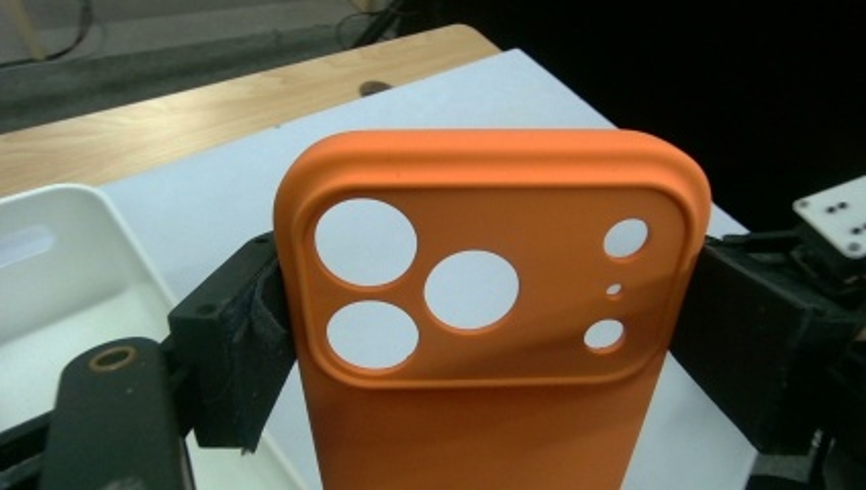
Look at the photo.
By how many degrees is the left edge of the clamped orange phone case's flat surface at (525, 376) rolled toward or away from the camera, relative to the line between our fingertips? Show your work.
Normal (right, down, forward): x=0.02, y=0.43, z=-0.90
Line between the fingertips: x=1.00, y=0.00, z=0.00
Result: 1° toward the camera

